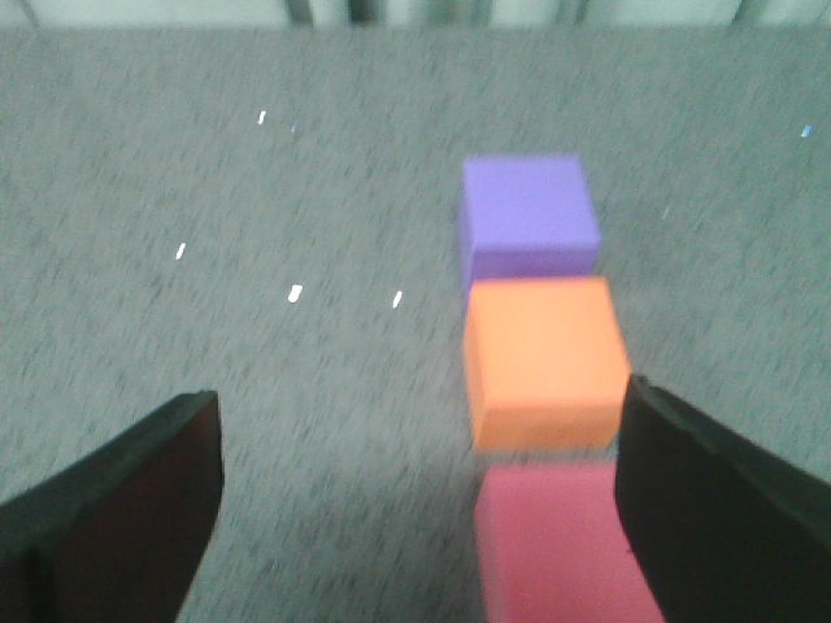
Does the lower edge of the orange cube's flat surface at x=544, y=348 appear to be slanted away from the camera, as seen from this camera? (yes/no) No
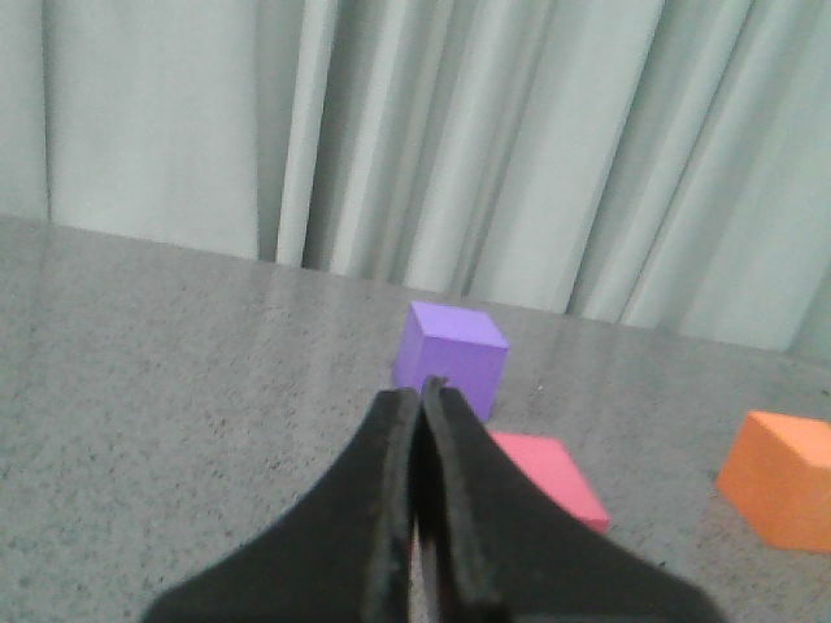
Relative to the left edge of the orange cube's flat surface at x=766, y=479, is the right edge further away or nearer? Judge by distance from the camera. Nearer
